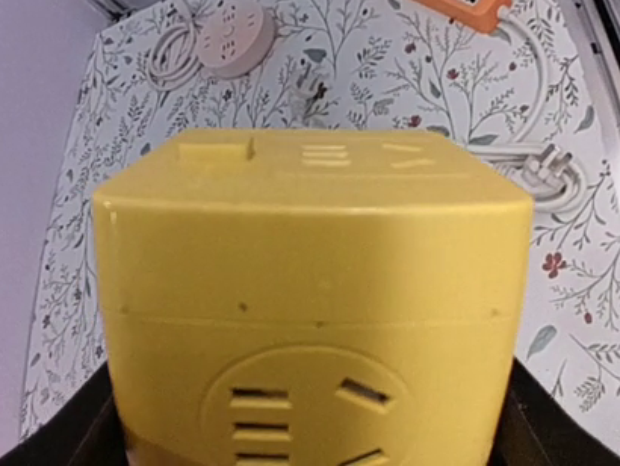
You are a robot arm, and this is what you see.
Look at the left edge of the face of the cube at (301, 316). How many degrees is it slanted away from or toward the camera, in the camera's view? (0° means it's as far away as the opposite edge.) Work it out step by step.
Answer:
Normal (right, down, forward): (-0.01, 0.34, -0.94)
Result: 2° away
